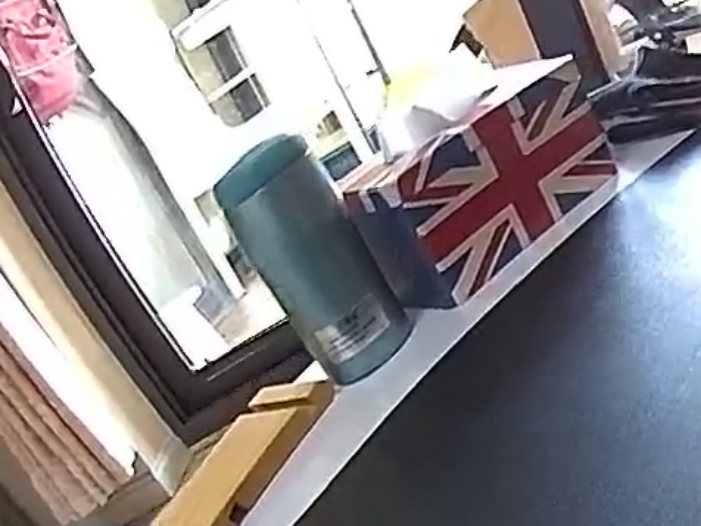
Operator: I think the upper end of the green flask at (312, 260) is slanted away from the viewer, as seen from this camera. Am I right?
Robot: No.
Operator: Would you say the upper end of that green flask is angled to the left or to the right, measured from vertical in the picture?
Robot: Left.
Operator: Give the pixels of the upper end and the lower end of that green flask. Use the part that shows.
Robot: (250, 150) and (379, 369)
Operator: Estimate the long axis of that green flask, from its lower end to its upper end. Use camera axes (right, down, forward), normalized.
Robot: x=-0.53, y=-0.82, z=-0.22
